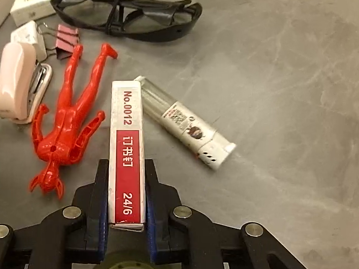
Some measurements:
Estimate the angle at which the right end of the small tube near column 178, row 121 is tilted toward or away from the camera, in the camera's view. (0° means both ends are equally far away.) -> 23 deg toward
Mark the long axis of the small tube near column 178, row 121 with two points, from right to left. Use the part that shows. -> column 224, row 161 and column 132, row 82
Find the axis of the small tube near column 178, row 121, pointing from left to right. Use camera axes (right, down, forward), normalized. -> [0.71, 0.63, -0.33]
